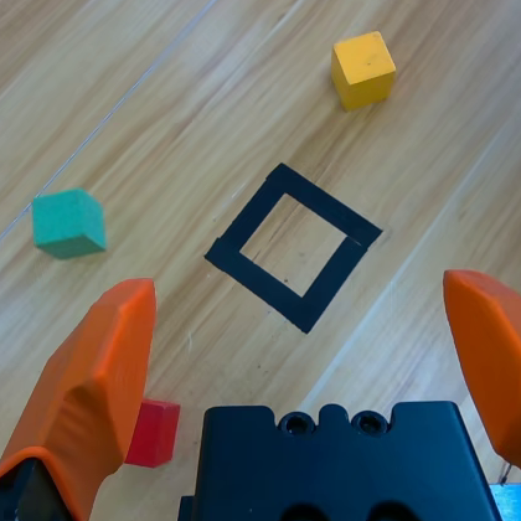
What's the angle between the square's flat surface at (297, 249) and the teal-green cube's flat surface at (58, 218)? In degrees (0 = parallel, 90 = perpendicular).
0°
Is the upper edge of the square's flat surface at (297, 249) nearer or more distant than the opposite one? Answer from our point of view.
more distant
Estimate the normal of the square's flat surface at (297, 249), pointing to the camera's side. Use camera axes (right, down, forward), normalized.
x=-0.11, y=-0.26, z=-0.96
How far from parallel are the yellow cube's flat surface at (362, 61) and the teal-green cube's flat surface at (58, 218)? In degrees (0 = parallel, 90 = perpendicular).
1°
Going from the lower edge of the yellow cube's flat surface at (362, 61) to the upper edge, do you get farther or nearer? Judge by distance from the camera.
farther
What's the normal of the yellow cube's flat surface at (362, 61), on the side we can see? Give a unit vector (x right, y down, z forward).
x=-0.12, y=-0.26, z=-0.96
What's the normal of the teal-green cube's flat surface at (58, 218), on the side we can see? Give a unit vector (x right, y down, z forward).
x=-0.10, y=-0.26, z=-0.96
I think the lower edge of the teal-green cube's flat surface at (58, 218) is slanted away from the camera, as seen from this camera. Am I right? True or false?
false
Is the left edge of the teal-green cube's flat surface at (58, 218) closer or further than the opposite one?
further
